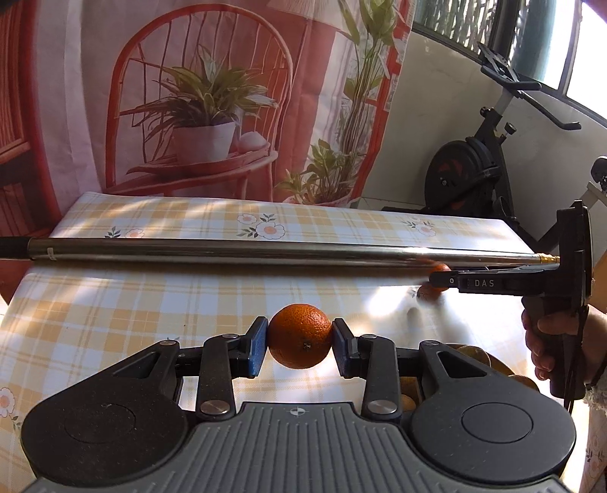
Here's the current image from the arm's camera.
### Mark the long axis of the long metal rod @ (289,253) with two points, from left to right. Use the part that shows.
(21,248) and (558,261)

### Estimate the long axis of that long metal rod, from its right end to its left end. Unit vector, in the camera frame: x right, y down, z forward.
x=-0.97, y=-0.03, z=-0.24

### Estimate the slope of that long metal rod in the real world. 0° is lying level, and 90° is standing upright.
0°.

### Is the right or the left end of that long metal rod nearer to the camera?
Left.

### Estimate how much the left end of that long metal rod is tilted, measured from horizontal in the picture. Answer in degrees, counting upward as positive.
1

